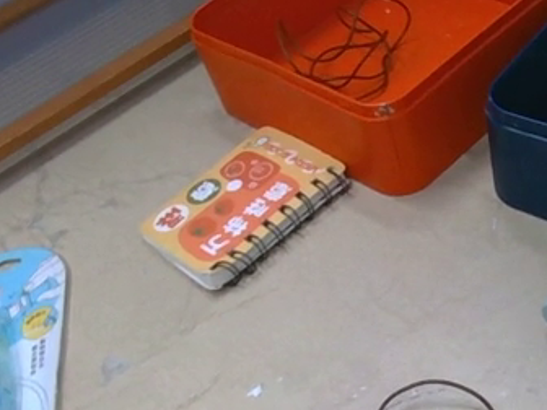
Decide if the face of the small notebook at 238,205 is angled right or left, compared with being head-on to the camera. left
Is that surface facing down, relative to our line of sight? nope
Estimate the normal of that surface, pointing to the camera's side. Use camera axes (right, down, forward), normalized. x=-0.35, y=-0.72, z=-0.60
